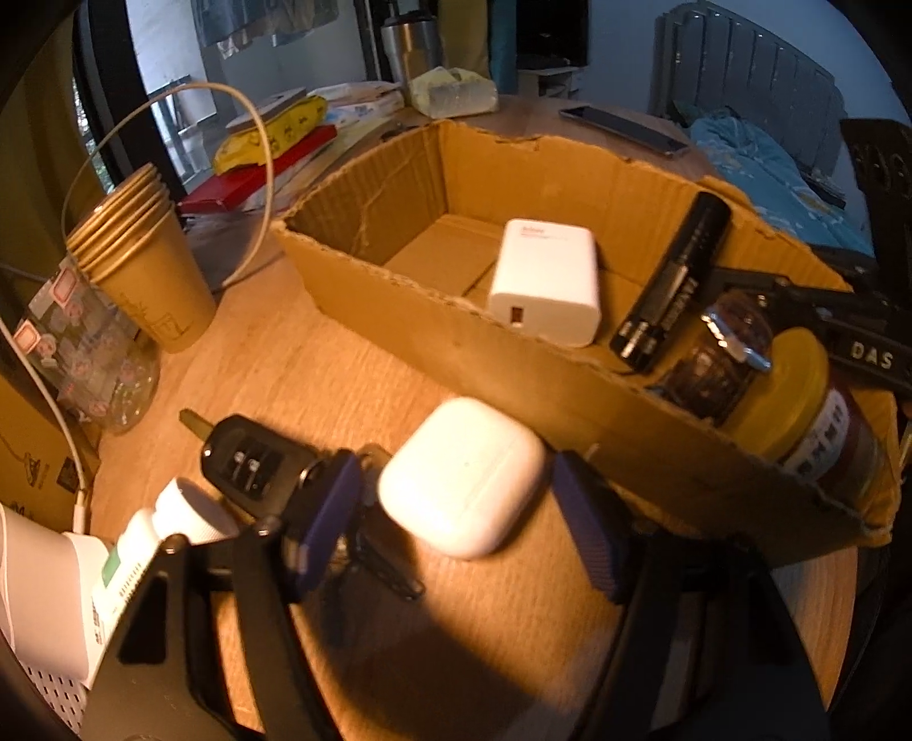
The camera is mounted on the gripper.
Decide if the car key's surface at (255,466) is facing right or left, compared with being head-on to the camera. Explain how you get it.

Normal (right, down, forward): x=-0.11, y=-0.62, z=-0.78
Result: Left

